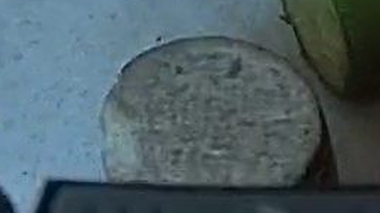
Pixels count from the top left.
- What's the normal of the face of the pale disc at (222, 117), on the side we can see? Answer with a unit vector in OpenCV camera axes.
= (-0.13, -0.52, -0.85)
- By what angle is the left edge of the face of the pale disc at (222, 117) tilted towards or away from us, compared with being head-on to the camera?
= away by 7 deg
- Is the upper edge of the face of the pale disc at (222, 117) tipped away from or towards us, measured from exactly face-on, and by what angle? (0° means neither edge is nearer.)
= away by 31 deg
